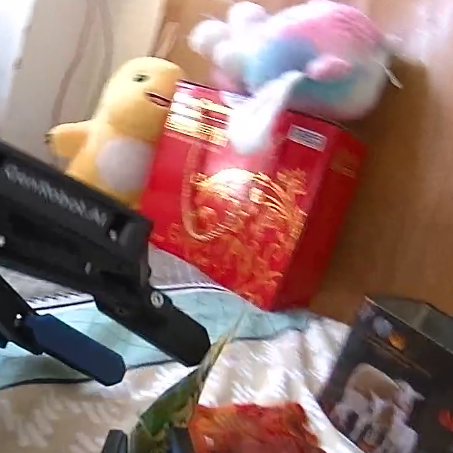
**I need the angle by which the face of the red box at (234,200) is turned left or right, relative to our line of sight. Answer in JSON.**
{"direction": "left", "degrees": 32}

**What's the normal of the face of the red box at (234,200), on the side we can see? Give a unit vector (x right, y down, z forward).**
[-0.55, -0.04, -0.84]

